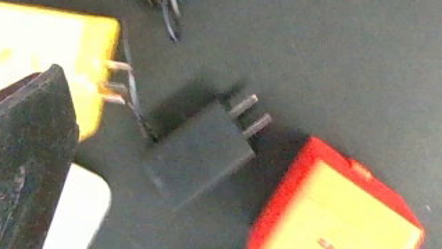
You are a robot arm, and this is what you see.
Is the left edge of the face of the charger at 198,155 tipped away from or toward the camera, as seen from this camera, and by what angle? Away by 7 deg.
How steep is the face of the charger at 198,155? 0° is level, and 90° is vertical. 1 deg.
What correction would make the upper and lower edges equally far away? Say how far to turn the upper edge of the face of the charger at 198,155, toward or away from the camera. Turn it away from the camera by 11 deg.
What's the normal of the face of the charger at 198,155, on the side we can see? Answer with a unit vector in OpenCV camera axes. [-0.09, 0.14, -0.99]
